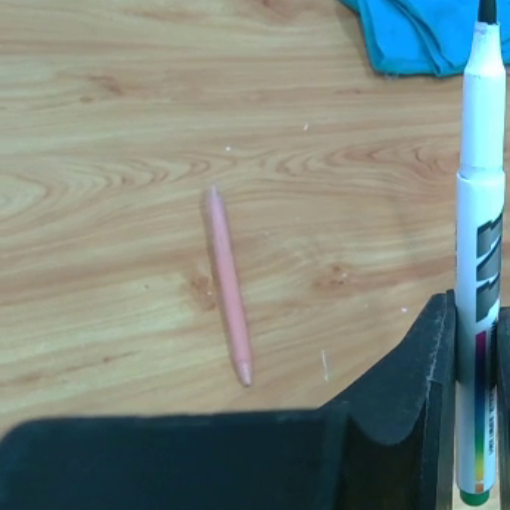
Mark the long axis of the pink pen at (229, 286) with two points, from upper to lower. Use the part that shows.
(211, 186) and (247, 385)
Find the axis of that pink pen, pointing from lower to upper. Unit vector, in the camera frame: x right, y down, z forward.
[-0.17, -0.91, 0.39]
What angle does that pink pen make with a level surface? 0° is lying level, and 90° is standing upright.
2°
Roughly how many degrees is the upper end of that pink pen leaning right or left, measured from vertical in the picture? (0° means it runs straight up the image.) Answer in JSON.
{"direction": "left", "degrees": 10}
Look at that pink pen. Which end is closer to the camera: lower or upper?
The lower end
